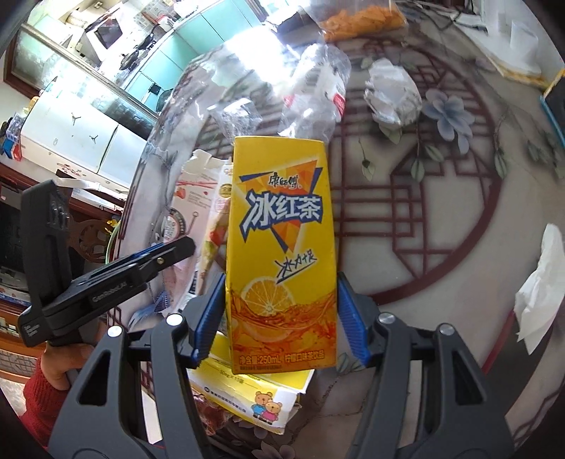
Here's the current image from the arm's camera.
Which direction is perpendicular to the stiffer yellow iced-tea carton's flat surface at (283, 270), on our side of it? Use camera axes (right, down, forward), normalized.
[0.15, -0.14, -0.98]

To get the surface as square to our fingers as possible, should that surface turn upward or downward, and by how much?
turn it 25° down

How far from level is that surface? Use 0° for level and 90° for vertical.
34°

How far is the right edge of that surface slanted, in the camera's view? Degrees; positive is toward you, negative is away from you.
-9

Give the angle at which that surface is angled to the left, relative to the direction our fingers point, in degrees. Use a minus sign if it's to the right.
-9

